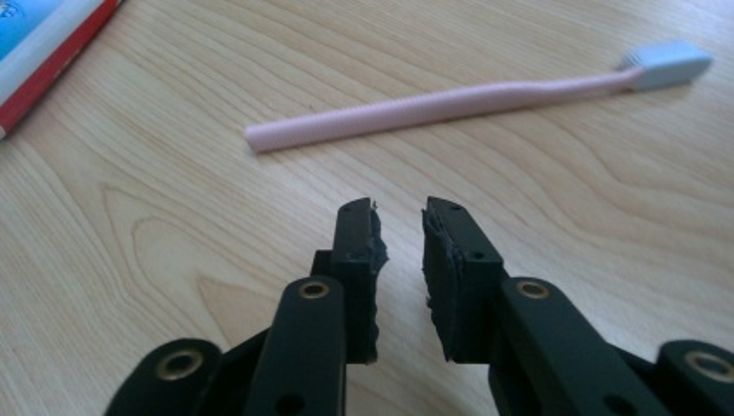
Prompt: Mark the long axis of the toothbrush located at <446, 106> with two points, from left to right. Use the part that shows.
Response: <246, 139> and <712, 63>

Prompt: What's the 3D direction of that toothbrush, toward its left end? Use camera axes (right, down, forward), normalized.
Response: x=-0.99, y=0.14, z=0.07

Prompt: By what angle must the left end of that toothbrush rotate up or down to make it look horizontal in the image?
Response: turn it 9 degrees up

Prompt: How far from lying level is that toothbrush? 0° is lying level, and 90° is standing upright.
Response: 0 degrees

